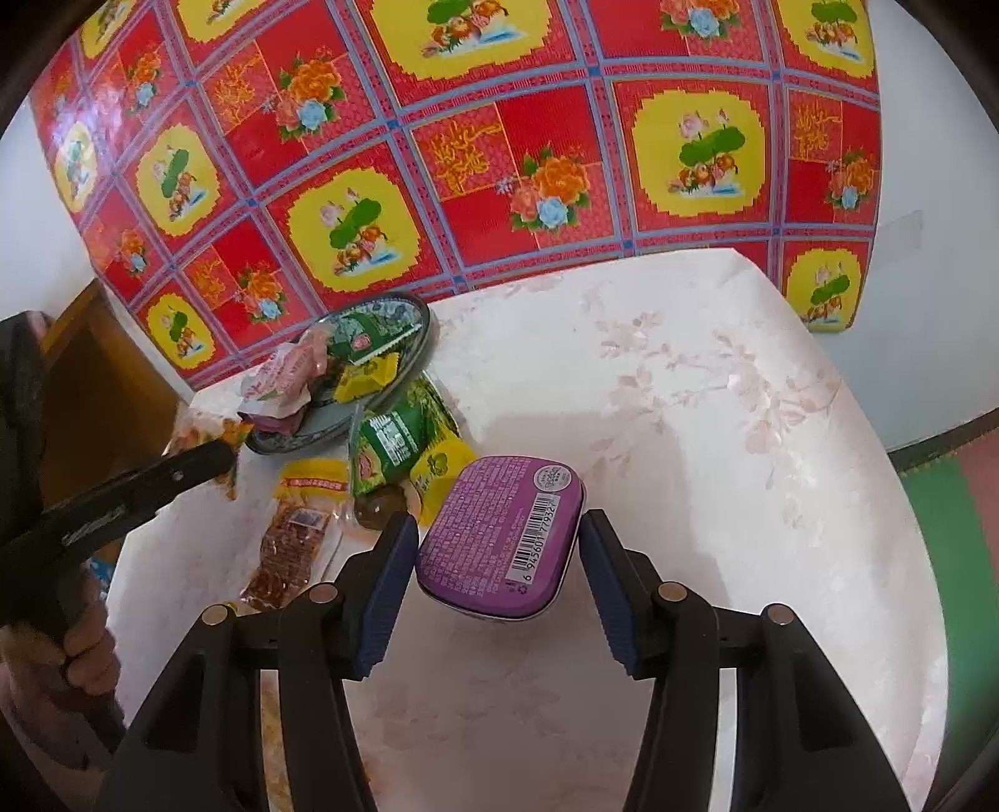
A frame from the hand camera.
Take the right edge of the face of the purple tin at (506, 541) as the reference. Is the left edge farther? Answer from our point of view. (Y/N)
Y
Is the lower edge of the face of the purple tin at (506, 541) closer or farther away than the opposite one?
Closer.
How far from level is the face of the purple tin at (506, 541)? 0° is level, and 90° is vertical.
9°.
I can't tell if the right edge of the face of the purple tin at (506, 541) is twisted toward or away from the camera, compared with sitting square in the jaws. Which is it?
Toward the camera.
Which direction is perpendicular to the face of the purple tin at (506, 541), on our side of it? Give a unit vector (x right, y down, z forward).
[-0.17, -0.71, -0.68]
